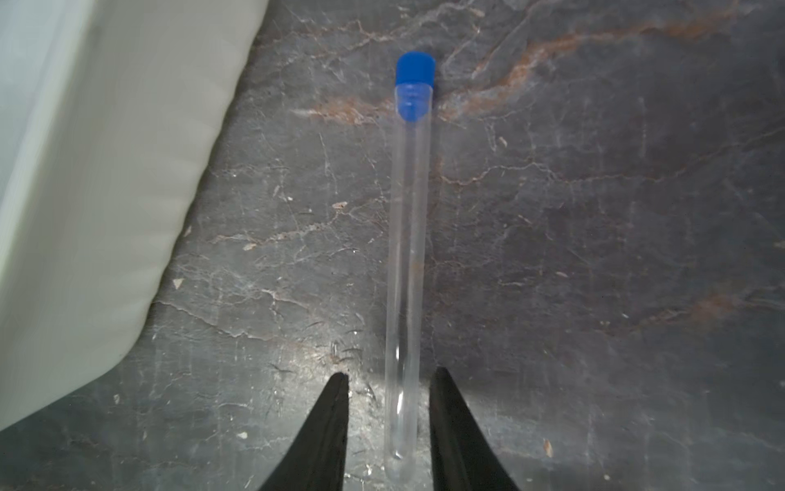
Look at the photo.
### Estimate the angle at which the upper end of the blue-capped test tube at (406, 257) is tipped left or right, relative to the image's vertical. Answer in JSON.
{"direction": "right", "degrees": 2}

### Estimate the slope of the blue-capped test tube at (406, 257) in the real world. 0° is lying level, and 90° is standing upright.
0 degrees.

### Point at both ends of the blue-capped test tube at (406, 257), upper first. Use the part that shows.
(413, 51) and (398, 483)

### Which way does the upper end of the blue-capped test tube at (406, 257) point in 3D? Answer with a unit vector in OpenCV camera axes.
x=0.04, y=-1.00, z=-0.06

